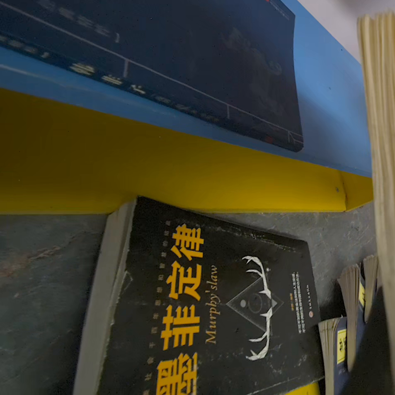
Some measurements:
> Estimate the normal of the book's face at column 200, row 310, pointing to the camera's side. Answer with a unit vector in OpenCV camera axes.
x=0.62, y=-0.40, z=-0.68
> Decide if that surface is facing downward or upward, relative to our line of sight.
Up.
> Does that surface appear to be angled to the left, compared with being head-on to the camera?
No.
